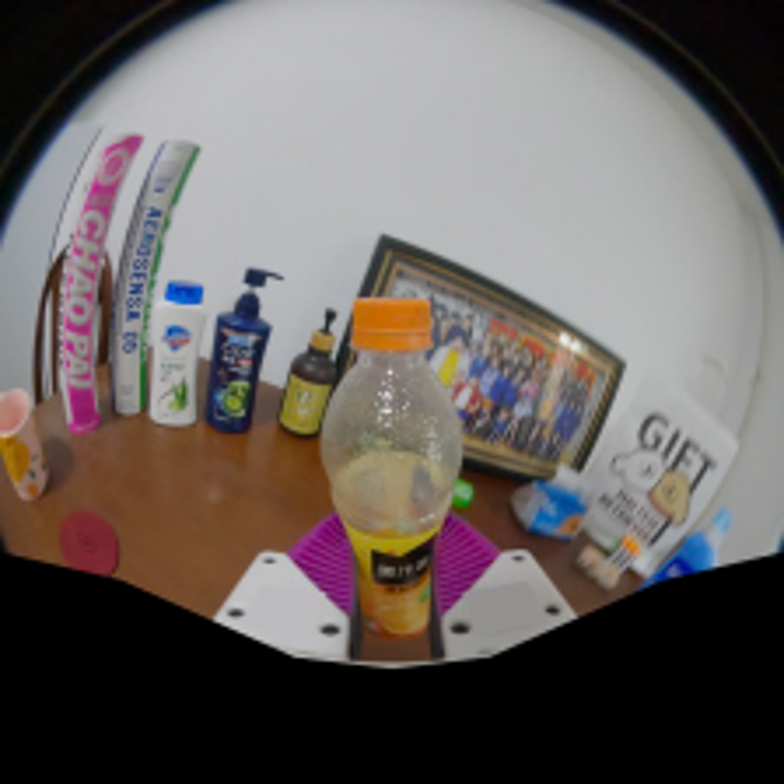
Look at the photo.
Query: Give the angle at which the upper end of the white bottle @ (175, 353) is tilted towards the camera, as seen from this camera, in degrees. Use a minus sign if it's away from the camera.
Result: 23
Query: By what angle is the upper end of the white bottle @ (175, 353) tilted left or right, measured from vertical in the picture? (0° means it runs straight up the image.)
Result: 4° right
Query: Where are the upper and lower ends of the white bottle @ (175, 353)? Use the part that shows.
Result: (184, 282) and (173, 425)
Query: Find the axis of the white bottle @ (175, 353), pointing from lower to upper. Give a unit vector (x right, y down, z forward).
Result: [0.33, -0.88, -0.35]
